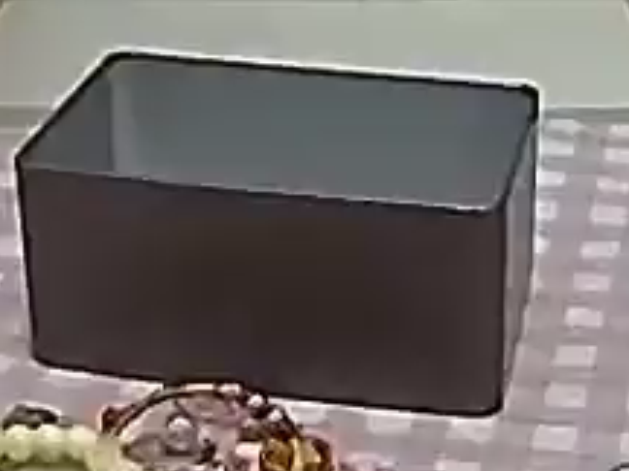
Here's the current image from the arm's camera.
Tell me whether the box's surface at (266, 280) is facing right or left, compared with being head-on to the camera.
Left.
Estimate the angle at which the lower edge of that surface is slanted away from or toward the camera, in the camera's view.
26° away.
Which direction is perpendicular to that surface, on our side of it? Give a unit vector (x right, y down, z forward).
(-0.21, 0.41, -0.89)
